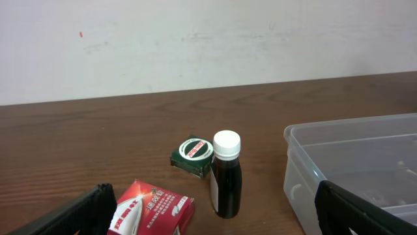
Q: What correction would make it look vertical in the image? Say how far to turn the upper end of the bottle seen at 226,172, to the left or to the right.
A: turn it 2 degrees left
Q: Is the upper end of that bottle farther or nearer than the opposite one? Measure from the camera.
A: nearer
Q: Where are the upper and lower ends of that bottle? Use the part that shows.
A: 227,130 and 224,218
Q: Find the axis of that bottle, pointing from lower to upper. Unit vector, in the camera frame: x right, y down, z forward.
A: (-0.01, -0.92, -0.39)
